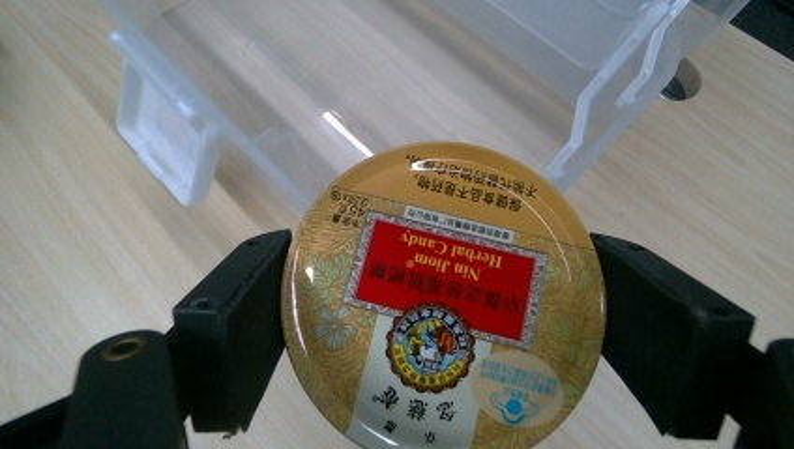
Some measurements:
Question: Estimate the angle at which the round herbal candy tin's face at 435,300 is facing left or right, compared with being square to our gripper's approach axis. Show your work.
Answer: Normal (right, down, forward): x=0.00, y=-0.21, z=-0.98
Fingers: x=-0.01, y=-0.31, z=0.95
Result: 0 deg.

